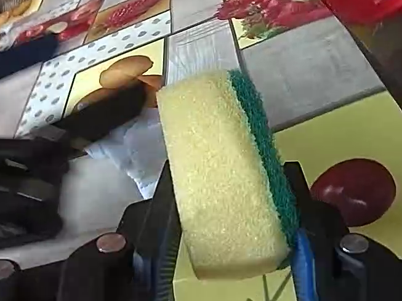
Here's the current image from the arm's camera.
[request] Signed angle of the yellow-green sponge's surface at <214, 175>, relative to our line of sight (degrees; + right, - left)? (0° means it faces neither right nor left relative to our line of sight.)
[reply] -16
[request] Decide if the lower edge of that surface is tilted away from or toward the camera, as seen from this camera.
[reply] toward
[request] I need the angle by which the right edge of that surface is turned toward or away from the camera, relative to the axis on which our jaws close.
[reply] toward by 14 deg
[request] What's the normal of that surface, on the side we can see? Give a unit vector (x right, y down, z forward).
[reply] (-0.30, -0.34, -0.89)
